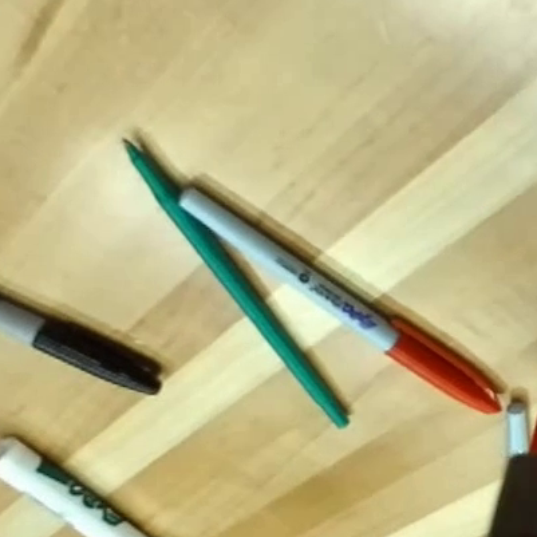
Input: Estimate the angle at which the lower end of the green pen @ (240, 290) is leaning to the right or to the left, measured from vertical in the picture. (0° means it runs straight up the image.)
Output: 38 degrees right
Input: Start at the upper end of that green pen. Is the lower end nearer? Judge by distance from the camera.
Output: no
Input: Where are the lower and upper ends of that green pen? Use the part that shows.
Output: (346, 425) and (123, 141)
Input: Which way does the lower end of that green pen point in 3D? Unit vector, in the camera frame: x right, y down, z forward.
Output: [0.51, 0.74, 0.44]
